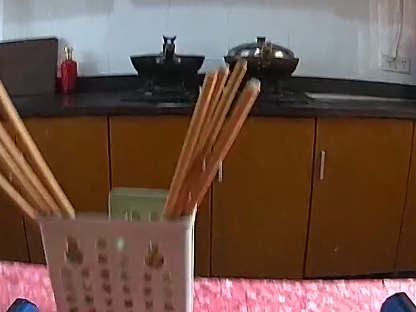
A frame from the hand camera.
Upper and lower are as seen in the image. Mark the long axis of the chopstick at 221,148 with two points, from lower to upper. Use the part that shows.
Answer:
186,217 and 257,79
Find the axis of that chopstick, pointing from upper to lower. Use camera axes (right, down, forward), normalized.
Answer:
[-0.39, 0.77, 0.50]
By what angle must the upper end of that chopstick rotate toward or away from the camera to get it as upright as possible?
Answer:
turn it 20° away from the camera
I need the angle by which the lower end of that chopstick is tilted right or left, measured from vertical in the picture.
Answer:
27° left
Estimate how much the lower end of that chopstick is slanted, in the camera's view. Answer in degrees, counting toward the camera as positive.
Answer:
-29
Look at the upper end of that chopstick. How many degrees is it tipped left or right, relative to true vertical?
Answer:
24° right
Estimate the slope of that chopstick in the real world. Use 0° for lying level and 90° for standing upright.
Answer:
60°
